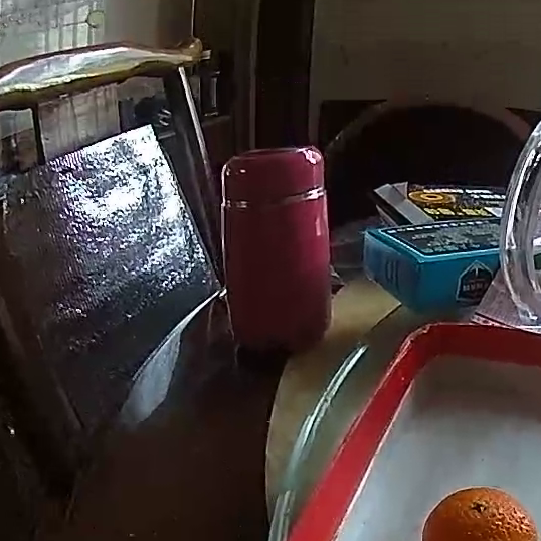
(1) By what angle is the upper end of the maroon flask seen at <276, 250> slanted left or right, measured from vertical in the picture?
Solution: 3 degrees left
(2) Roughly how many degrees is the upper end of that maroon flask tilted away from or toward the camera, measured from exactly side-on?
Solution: 12 degrees toward the camera
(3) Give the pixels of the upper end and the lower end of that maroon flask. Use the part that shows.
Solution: <273, 147> and <283, 354>
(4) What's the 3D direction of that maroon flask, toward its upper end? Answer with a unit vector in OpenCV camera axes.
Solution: (-0.10, -0.97, -0.23)
